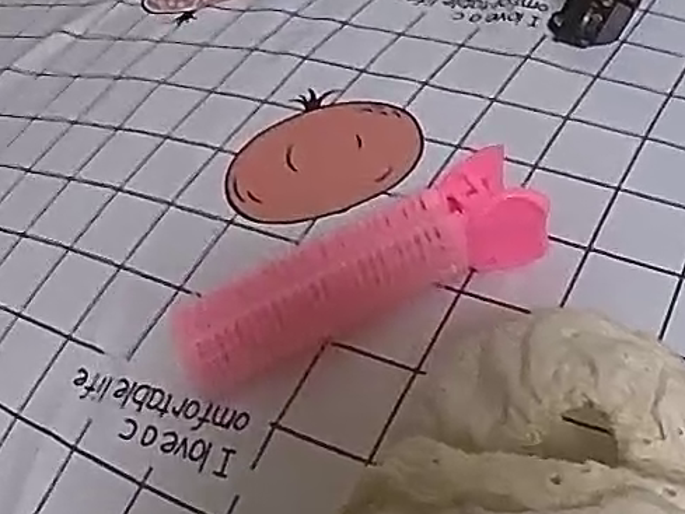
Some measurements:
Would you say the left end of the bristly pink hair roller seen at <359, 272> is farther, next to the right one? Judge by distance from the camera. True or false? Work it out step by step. Ends: left <183, 374>; right <542, 182>
Axis, right to left (right, down, forward): [-0.90, 0.43, -0.12]
Result: false
